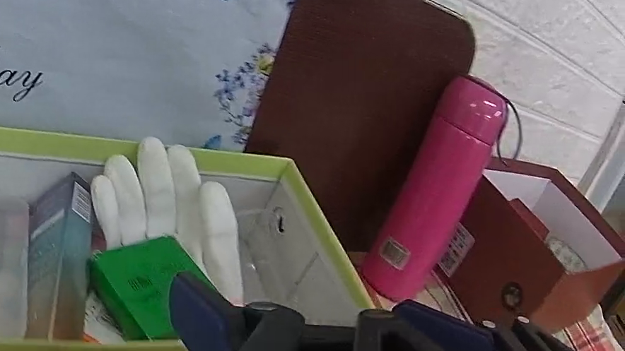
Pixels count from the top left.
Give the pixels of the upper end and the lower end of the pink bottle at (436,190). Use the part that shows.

(479,80) and (382,295)

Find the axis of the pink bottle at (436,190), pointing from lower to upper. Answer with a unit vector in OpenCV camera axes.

(0.39, -0.89, -0.23)

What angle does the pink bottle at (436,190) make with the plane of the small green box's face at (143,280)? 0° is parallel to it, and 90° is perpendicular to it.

74 deg.

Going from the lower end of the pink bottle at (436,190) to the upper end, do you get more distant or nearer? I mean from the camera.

Nearer.

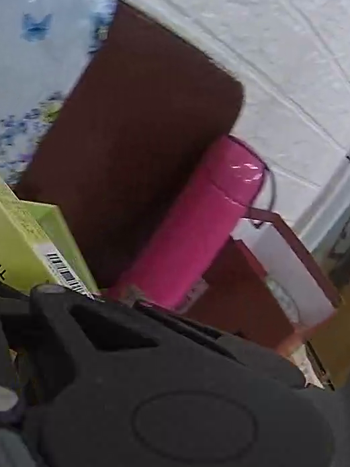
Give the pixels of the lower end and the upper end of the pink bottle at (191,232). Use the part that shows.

(130,314) and (245,144)

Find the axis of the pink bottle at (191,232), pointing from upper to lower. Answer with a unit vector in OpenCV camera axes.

(-0.58, 0.80, 0.16)

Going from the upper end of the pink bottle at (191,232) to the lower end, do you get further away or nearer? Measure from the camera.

Further away.

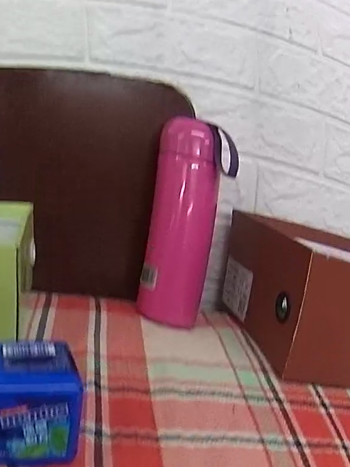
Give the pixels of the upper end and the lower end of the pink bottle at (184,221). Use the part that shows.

(198,119) and (162,322)

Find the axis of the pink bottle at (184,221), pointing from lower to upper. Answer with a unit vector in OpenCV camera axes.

(0.24, -0.97, 0.04)

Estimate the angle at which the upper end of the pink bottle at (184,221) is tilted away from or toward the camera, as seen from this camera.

4 deg away.

